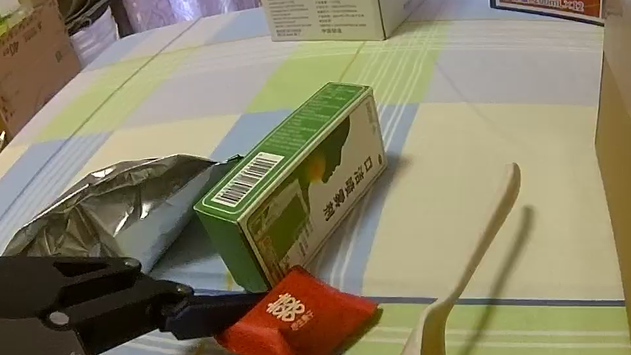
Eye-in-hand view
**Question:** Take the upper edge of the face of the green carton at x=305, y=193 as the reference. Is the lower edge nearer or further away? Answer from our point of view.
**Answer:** further away

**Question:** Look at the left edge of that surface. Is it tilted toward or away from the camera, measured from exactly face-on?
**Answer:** toward the camera

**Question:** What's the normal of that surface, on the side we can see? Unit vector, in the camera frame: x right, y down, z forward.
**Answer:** [0.76, 0.18, -0.62]

